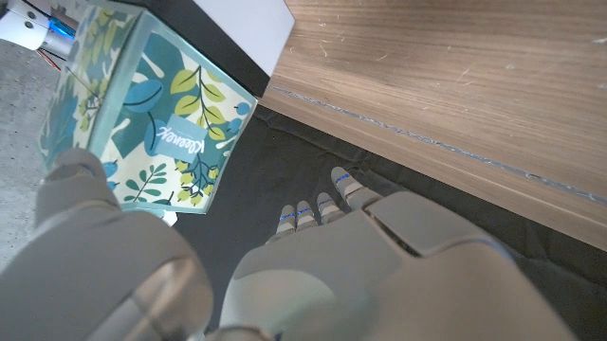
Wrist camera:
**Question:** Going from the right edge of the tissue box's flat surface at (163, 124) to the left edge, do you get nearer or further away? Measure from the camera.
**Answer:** Nearer

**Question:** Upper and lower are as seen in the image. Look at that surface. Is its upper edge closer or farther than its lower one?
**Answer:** Closer

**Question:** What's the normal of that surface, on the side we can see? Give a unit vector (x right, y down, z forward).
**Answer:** (0.79, 0.42, -0.45)

